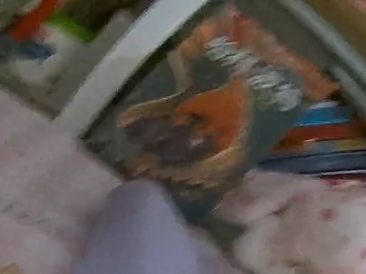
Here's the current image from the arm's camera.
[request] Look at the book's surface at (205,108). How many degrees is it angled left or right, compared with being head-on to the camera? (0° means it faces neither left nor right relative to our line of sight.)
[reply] 0°
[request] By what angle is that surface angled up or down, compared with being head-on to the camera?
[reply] 16° up
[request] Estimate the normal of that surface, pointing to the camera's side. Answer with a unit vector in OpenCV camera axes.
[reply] (-0.04, -0.21, -0.98)
